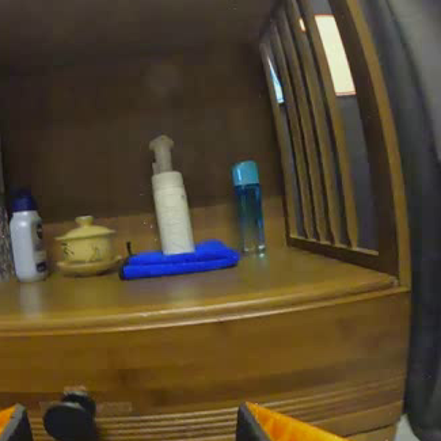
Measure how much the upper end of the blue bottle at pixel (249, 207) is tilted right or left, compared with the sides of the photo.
6° left

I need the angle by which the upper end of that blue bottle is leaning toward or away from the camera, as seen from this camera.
3° toward the camera

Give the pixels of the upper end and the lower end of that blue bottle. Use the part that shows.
(243, 160) and (253, 255)

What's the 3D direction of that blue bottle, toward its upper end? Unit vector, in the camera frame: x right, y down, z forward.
(-0.10, -0.99, -0.08)

